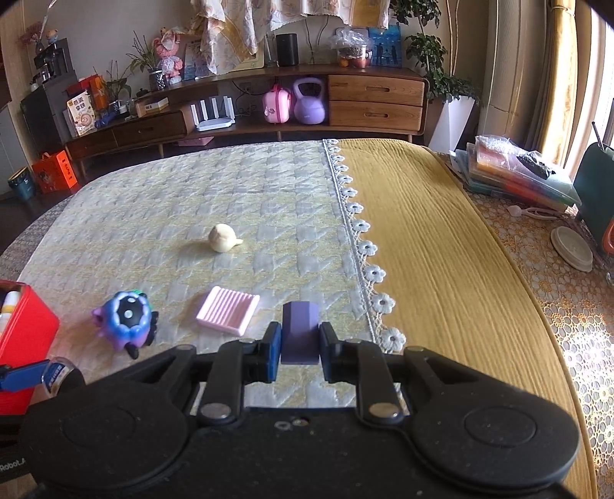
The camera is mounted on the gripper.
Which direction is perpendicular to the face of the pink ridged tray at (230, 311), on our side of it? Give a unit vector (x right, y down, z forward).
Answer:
[0.00, -0.76, -0.65]
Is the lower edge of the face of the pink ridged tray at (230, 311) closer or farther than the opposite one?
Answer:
closer
